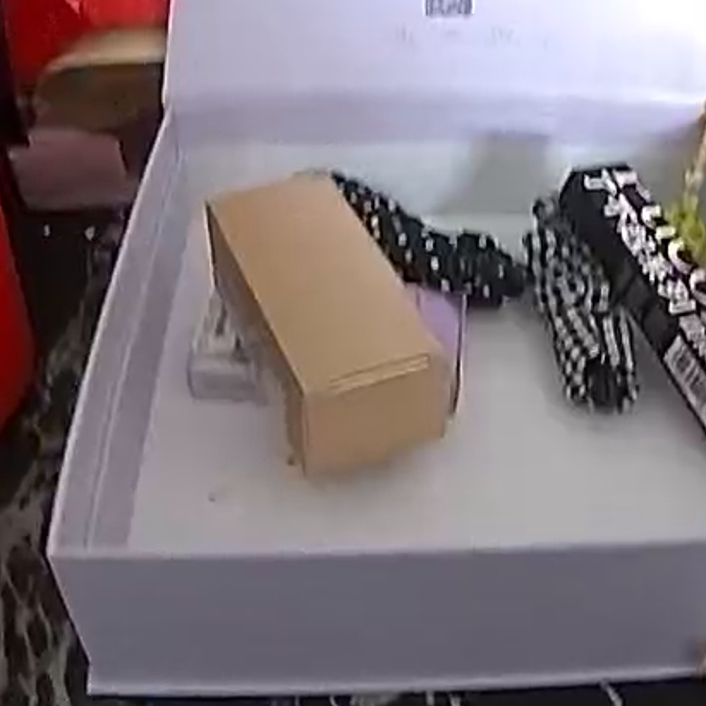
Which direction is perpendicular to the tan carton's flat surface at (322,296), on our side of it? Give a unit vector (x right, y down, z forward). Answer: (-0.01, -0.73, -0.68)
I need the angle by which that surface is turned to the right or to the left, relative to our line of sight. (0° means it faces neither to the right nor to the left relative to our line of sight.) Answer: to the left by 2 deg
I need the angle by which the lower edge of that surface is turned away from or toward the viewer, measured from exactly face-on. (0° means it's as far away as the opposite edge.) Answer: toward the viewer by 50 deg
